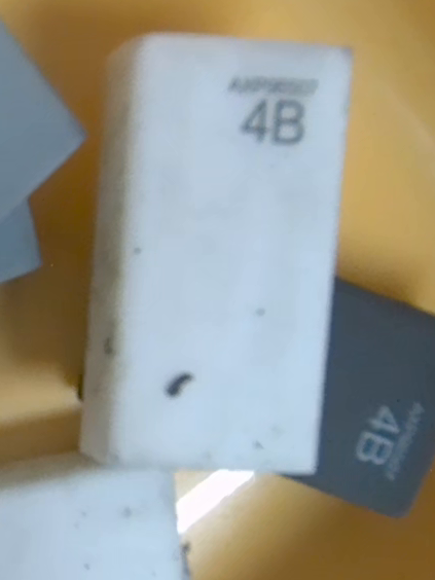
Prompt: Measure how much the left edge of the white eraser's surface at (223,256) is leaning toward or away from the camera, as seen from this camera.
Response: toward by 27 deg

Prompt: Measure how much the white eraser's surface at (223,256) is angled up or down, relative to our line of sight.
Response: down by 2 deg

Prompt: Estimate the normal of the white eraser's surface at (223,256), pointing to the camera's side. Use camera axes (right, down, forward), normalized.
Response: [0.46, 0.07, -0.89]

